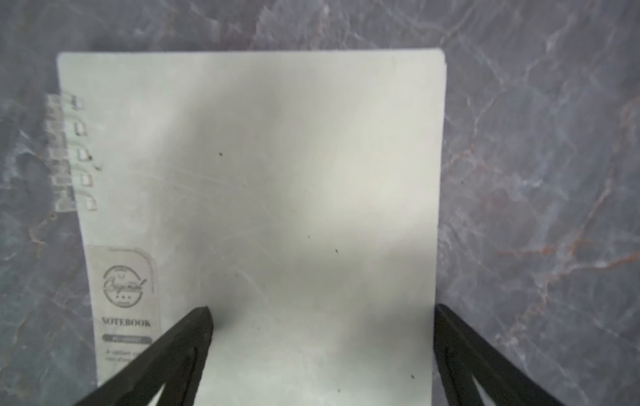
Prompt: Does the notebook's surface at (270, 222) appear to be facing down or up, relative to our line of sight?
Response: Down

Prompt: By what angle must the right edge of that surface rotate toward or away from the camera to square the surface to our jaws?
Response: Turn it 3 degrees away from the camera

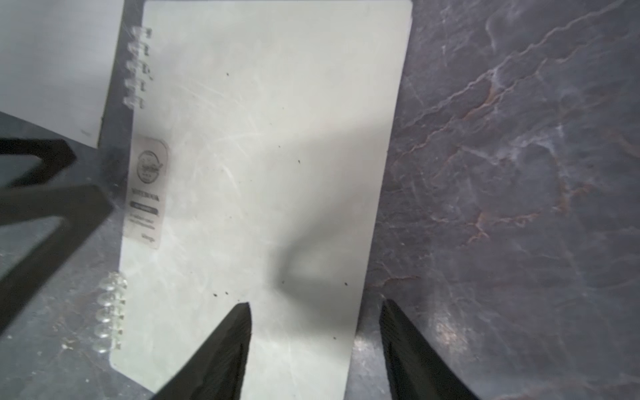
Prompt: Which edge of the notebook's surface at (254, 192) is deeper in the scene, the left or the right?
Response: Left

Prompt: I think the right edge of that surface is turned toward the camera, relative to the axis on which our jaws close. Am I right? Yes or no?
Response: Yes

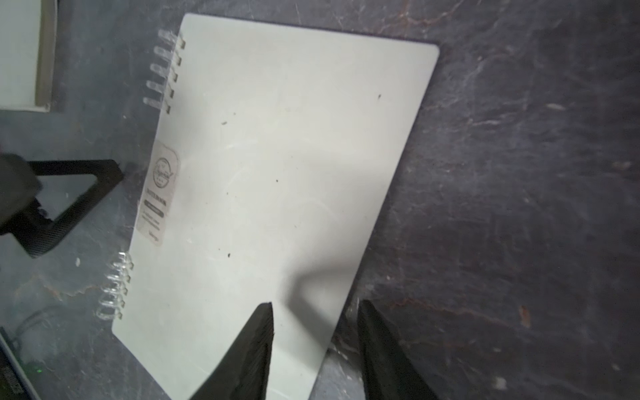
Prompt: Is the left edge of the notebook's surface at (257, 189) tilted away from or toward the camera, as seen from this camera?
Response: Away

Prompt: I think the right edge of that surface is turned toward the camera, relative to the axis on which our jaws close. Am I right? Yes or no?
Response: Yes

